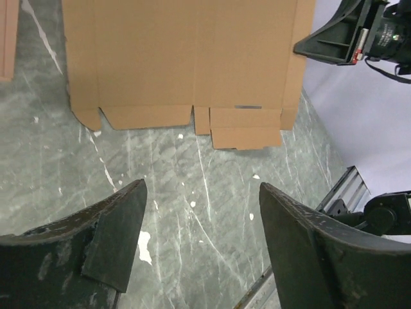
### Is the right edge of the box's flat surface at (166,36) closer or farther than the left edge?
Farther

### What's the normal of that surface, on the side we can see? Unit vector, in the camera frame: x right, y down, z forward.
(0.45, 0.30, -0.84)

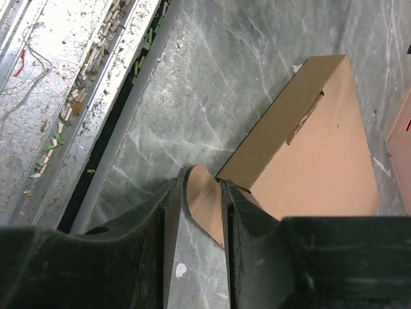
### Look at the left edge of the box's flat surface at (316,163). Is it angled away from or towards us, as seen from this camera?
Towards us

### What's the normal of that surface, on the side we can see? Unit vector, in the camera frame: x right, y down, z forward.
(0.60, 0.19, -0.78)

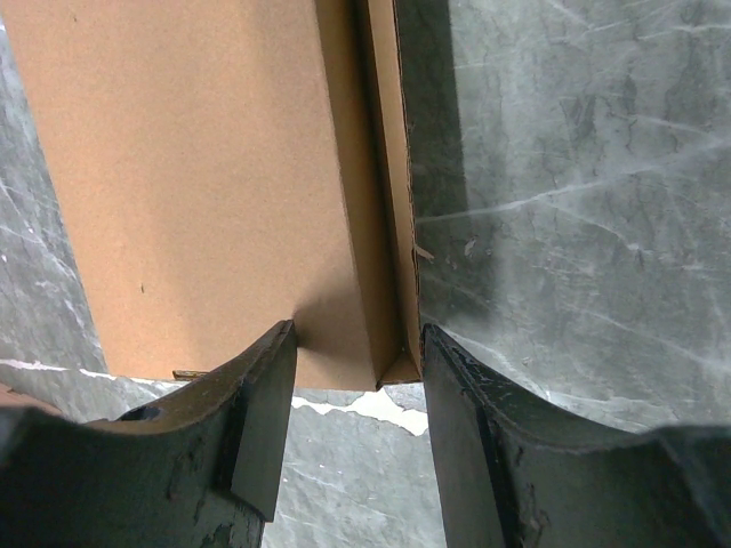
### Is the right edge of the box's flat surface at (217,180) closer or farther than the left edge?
Closer

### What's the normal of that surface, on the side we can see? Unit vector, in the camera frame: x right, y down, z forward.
(-0.39, 0.27, -0.88)

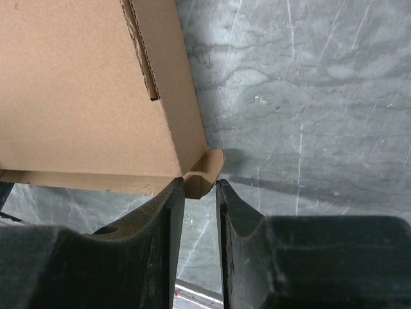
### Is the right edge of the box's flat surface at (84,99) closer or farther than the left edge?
Closer

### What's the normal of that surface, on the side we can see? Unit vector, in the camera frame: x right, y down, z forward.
(-0.36, 0.51, -0.78)

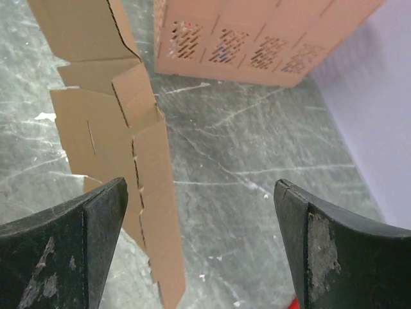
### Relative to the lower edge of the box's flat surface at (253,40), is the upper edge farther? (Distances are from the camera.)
No

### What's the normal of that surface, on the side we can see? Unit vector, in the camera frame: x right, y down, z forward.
(0.06, 0.95, -0.29)

